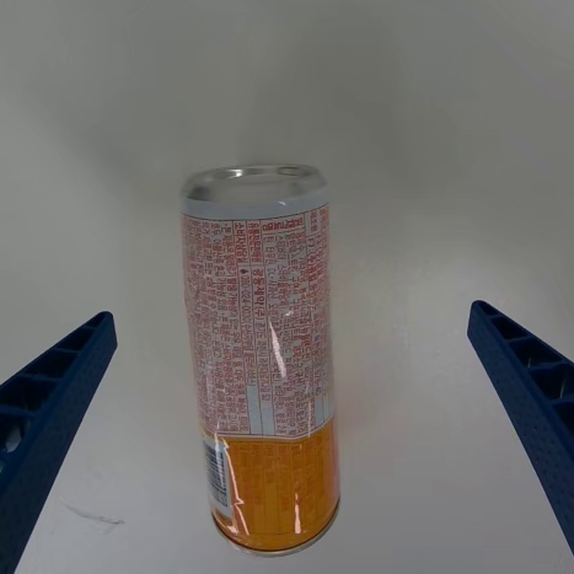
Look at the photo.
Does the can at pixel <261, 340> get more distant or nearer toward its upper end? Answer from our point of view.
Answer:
nearer
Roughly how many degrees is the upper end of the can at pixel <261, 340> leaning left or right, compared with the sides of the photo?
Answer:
4 degrees left
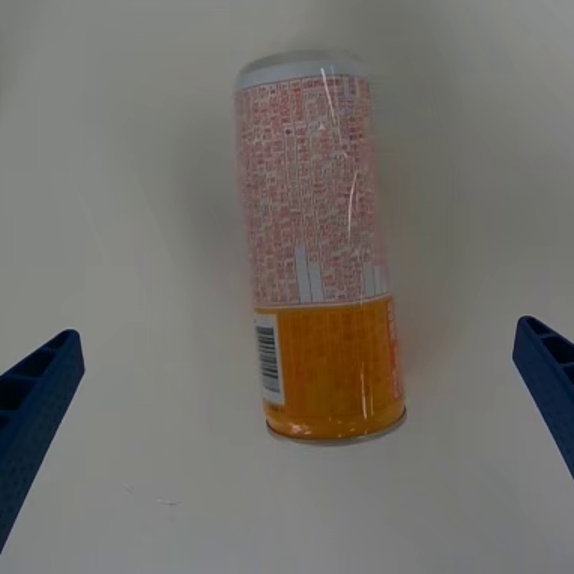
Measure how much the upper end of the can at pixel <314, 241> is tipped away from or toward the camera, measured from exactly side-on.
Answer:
3 degrees toward
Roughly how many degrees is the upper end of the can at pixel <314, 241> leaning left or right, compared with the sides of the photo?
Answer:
6 degrees left
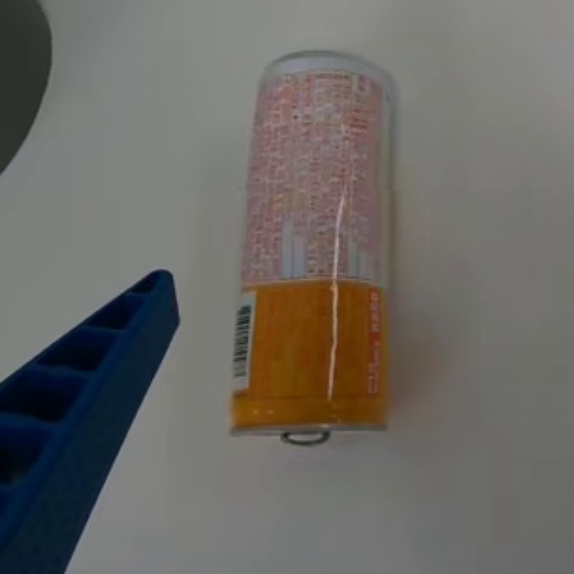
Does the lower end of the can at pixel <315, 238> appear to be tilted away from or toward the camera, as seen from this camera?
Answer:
toward
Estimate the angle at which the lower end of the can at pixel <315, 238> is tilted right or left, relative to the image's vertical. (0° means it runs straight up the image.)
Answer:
2 degrees left
